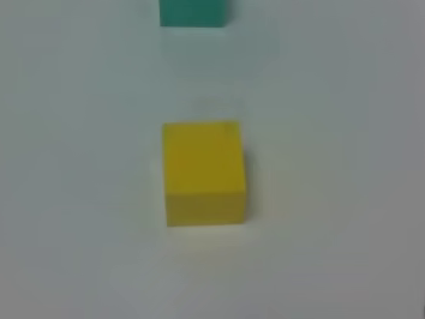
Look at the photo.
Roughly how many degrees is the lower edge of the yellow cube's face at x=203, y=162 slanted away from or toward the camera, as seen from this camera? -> toward by 27°
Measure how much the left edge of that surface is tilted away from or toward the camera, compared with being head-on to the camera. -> toward by 1°
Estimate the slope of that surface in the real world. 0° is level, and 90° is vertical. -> 4°
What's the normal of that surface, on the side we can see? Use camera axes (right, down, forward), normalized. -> [0.03, -0.46, -0.89]
